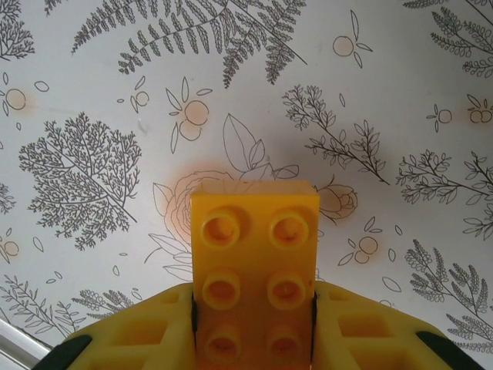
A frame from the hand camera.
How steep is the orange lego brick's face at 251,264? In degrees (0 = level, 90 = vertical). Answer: 3 degrees
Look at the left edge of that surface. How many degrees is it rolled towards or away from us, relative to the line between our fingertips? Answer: 0 degrees
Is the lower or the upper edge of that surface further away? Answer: lower
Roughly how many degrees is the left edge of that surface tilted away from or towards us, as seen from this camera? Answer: towards by 1 degree
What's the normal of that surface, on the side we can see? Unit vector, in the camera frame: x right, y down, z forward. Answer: (0.00, 0.17, -0.99)
